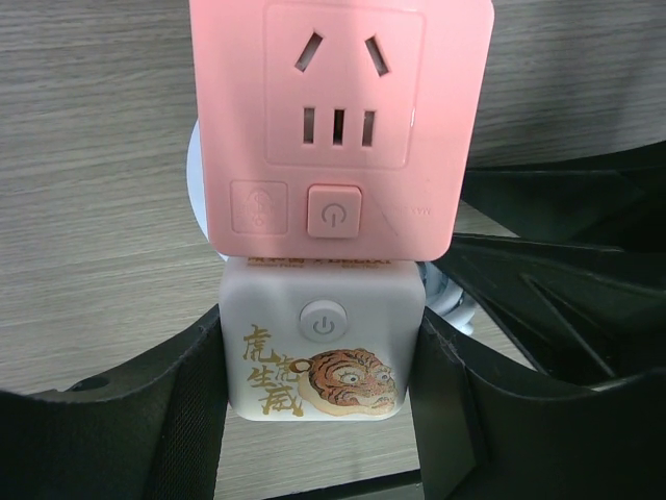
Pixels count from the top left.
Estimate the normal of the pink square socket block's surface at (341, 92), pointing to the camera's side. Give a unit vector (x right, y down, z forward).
x=0.03, y=0.45, z=-0.89

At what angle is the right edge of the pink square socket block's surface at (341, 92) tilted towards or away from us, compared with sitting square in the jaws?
1 deg away

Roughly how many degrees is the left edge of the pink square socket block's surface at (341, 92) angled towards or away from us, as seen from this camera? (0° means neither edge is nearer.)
3 deg towards

